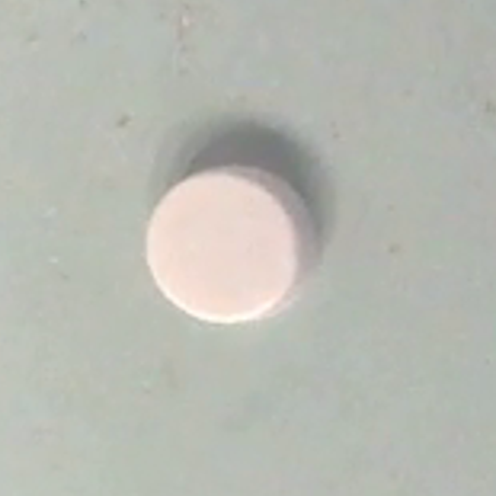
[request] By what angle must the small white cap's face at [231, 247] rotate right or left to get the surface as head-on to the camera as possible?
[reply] turn it right by 19 degrees
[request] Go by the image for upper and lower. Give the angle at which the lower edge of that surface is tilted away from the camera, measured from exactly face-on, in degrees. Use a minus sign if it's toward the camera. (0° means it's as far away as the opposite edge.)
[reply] 5
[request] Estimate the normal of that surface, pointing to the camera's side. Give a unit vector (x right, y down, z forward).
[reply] x=-0.32, y=0.08, z=-0.94
